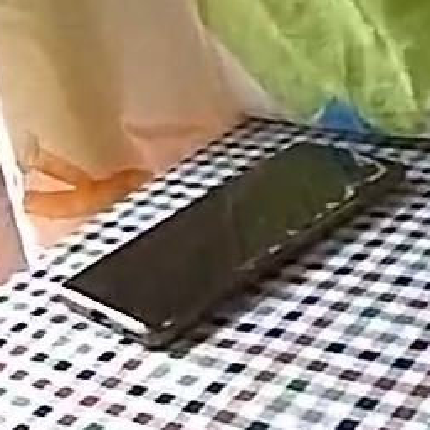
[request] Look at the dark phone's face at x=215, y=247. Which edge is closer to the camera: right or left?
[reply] right
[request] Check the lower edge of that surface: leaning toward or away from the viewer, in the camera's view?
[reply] toward
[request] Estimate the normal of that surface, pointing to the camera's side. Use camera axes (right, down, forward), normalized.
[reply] [-0.22, -0.89, -0.41]
